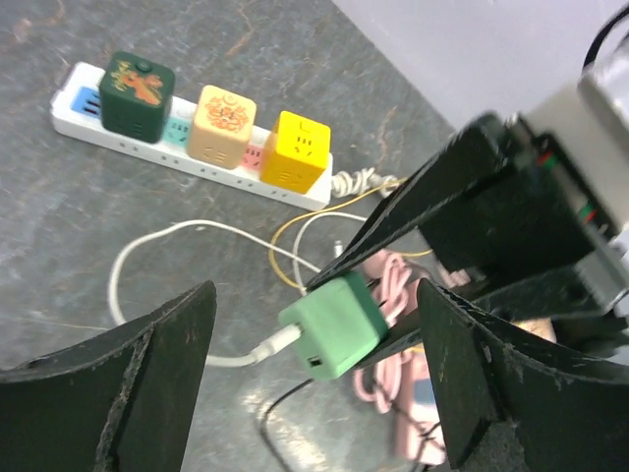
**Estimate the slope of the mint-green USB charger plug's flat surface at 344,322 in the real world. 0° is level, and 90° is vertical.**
4°

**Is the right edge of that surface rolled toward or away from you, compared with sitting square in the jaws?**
Away

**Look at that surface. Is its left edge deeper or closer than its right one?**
Closer

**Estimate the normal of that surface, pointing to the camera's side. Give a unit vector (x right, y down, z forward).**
(0.46, -0.38, -0.80)

